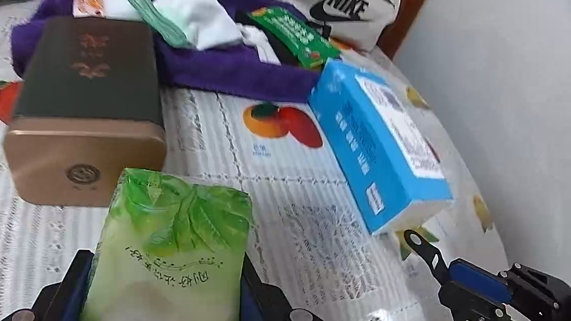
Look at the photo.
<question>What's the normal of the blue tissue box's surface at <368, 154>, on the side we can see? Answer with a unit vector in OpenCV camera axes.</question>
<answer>[-0.85, 0.01, -0.52]</answer>
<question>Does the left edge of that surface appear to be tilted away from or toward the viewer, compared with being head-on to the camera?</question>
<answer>Away from the viewer</answer>
